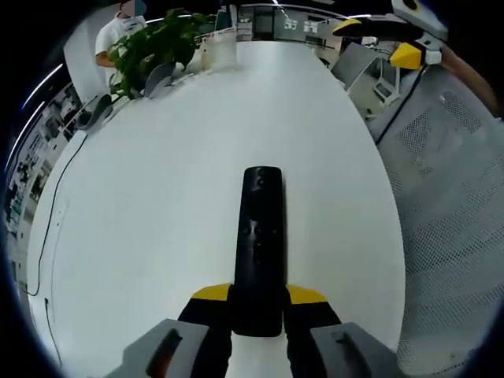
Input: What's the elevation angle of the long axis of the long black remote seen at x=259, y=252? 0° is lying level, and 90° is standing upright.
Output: 0°
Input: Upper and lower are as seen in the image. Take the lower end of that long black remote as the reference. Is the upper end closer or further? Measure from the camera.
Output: further
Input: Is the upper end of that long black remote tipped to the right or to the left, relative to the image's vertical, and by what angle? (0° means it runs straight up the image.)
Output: right by 3°
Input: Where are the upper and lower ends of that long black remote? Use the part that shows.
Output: x=264, y=167 and x=255, y=336
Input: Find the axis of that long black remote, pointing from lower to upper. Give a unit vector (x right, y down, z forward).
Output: [0.08, -0.84, 0.53]
